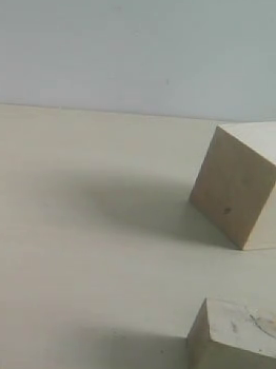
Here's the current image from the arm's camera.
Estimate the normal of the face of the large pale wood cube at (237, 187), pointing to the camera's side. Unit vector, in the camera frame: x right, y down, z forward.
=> [-0.84, 0.05, -0.55]
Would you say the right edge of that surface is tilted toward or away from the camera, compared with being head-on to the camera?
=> toward
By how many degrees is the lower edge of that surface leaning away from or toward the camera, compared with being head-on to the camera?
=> 4 deg away
